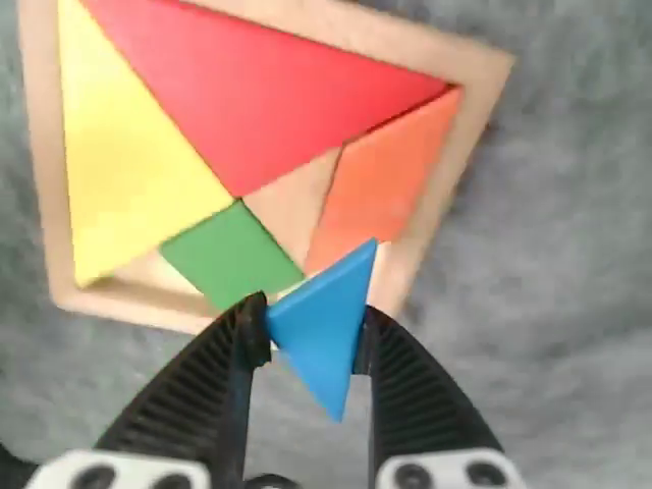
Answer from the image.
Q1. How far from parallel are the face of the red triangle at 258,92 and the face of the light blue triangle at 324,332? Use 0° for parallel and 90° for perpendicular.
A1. 14°.

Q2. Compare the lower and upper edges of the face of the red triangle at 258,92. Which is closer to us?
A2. The upper edge.

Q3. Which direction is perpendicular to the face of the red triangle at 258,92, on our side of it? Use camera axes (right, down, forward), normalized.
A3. x=-0.03, y=0.56, z=-0.83

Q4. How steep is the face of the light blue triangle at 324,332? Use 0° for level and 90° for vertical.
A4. 15°.

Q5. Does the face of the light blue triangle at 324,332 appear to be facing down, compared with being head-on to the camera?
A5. Yes.

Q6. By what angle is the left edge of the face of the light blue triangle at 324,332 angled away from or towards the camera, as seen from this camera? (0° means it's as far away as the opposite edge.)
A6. 1° away from the camera.

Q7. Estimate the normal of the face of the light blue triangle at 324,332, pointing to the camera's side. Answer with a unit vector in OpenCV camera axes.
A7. x=-0.01, y=0.34, z=-0.94

